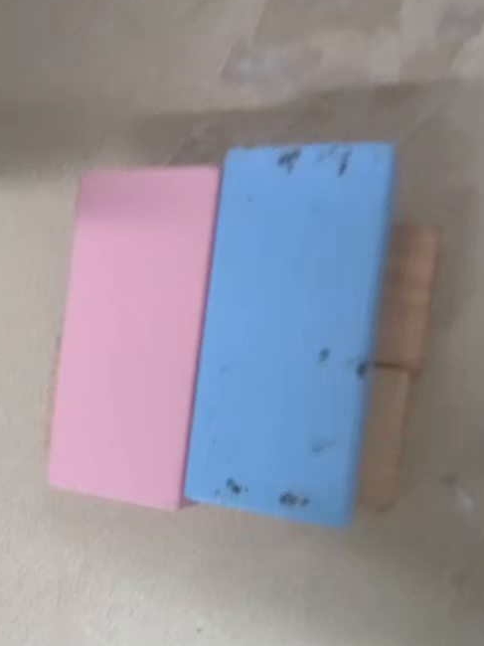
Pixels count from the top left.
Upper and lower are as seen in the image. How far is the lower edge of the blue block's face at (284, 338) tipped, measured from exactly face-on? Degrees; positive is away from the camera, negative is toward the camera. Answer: -7
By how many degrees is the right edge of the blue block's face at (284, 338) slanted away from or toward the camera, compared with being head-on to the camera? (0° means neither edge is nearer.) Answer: 12° toward
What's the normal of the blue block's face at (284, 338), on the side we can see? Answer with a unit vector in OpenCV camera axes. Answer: (-0.27, -0.14, -0.95)
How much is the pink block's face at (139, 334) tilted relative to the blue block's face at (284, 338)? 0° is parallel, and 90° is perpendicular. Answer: 1°
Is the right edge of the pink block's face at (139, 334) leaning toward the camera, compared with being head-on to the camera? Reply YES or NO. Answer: YES
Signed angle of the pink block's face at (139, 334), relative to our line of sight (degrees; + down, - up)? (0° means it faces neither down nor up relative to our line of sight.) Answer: -8
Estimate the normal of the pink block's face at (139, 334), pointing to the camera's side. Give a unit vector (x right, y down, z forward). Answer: (-0.25, -0.15, -0.96)
